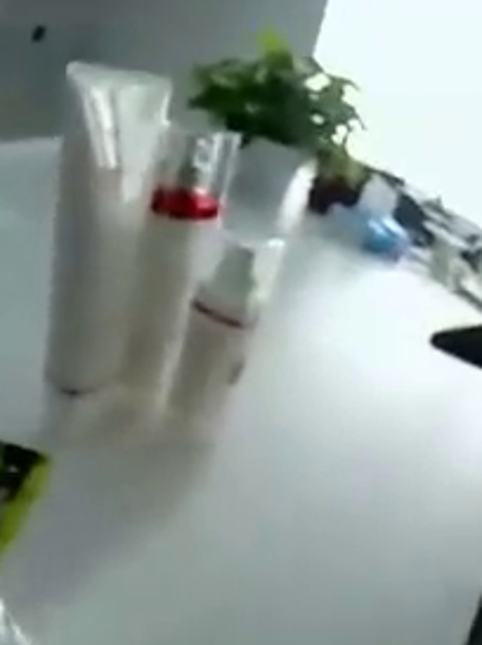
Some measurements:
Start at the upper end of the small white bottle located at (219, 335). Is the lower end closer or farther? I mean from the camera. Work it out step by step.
Ends: lower (185, 430); upper (250, 241)
Axis, upper to lower (right, down, forward): x=-0.33, y=0.89, z=0.32
Result: farther
